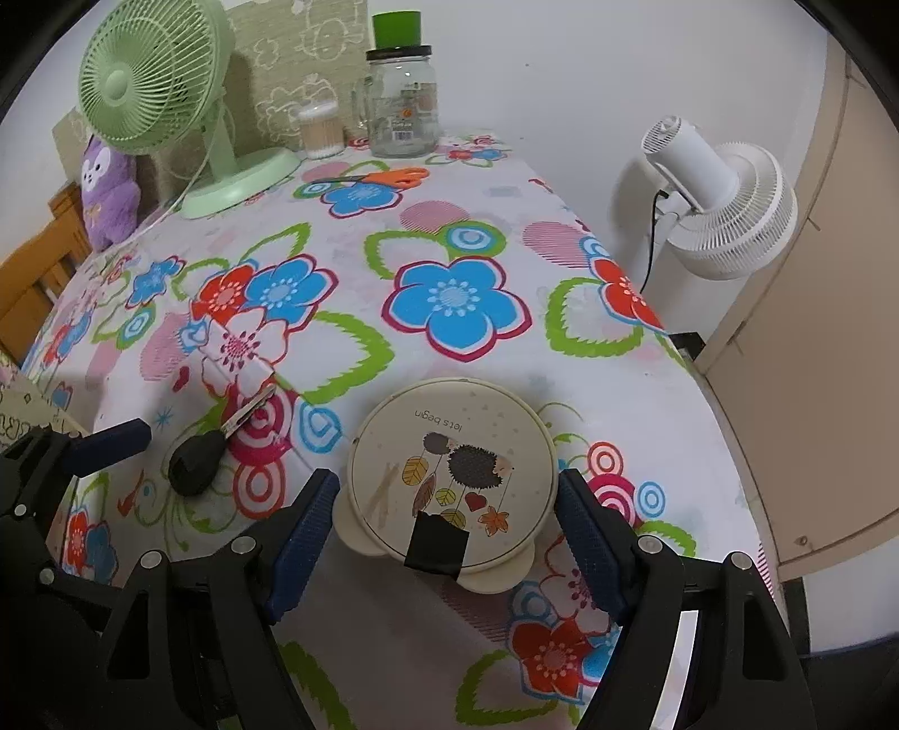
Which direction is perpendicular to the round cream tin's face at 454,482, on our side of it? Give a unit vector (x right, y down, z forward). [-0.01, -0.60, -0.80]
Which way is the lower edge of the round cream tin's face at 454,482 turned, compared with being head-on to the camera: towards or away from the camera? towards
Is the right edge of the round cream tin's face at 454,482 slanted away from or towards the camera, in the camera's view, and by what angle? 0°
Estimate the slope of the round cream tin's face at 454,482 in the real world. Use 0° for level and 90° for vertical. 1°
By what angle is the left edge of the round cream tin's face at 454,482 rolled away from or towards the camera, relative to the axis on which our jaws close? 1° away
